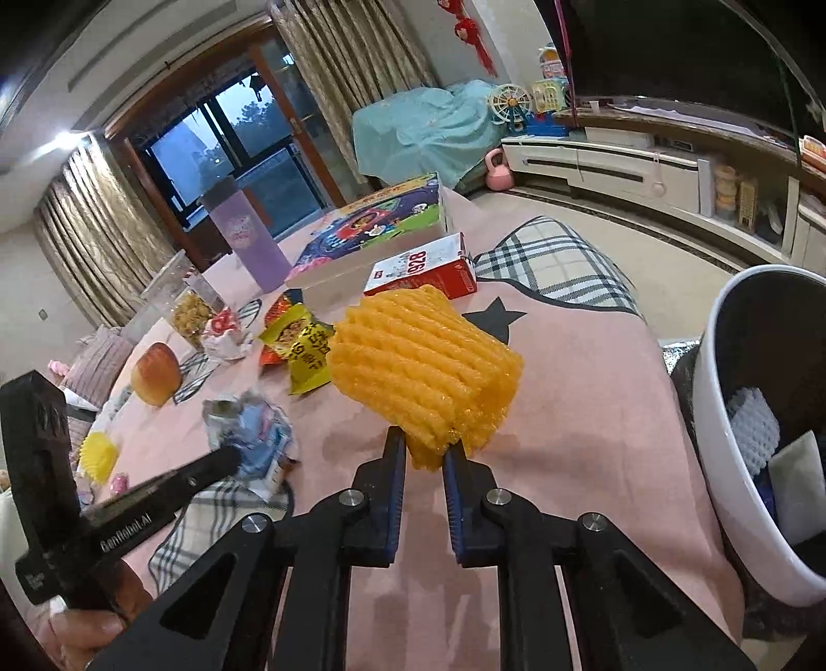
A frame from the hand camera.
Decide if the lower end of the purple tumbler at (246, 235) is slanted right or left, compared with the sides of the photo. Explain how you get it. Ends: lower (279, 286); upper (215, 184)
Result: right
